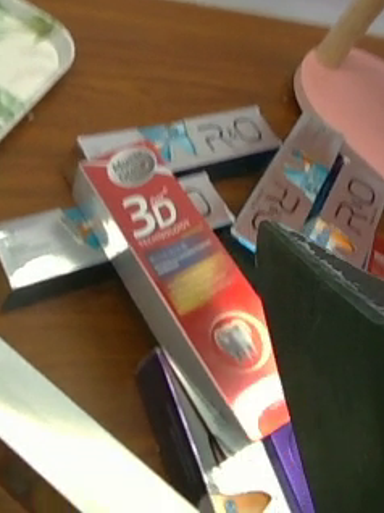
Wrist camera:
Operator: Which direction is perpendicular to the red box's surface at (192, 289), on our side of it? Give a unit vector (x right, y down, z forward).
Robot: (0.28, -0.45, -0.85)
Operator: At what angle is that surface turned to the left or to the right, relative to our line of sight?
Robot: 18 degrees to the right
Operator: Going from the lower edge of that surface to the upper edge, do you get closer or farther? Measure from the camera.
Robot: Farther
